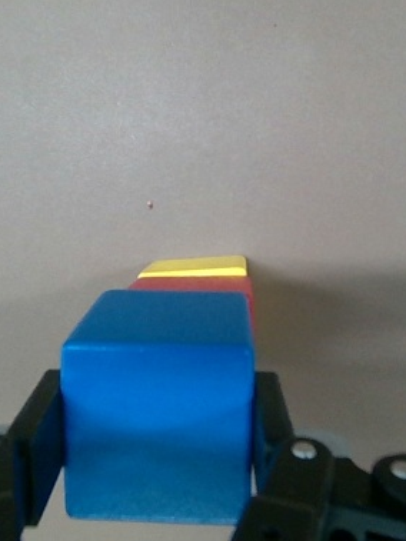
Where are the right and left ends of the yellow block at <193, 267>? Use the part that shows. <246, 266> and <139, 269>
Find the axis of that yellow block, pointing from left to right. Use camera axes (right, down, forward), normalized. x=1.00, y=-0.03, z=0.09
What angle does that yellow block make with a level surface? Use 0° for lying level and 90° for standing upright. 9°
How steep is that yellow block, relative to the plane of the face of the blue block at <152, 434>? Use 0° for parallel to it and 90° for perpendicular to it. 8°
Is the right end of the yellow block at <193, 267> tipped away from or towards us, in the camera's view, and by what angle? away by 4°
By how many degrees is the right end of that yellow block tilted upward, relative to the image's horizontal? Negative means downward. 2
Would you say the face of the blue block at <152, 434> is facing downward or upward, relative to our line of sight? down
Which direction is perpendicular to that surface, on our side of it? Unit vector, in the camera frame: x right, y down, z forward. x=-0.04, y=0.21, z=-0.98
